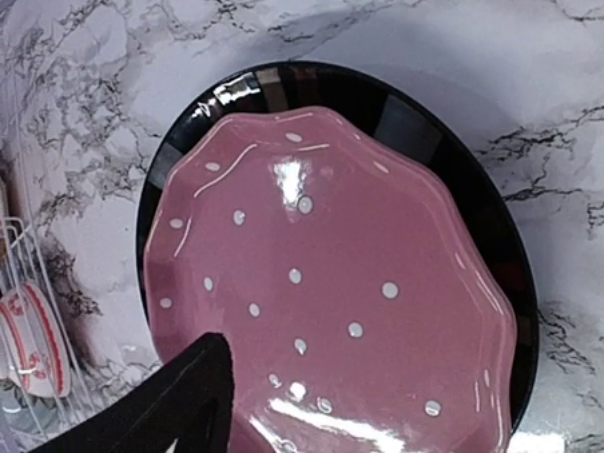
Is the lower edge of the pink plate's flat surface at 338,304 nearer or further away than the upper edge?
Further away
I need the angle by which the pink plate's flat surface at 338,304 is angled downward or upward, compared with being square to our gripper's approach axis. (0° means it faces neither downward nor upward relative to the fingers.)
Up by 30 degrees
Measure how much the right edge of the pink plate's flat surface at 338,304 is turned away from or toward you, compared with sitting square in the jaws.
Toward by 24 degrees
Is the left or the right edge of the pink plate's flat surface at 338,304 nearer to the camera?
Right
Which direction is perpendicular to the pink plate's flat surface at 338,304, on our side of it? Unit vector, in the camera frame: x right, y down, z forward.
(-0.62, 0.13, -0.78)
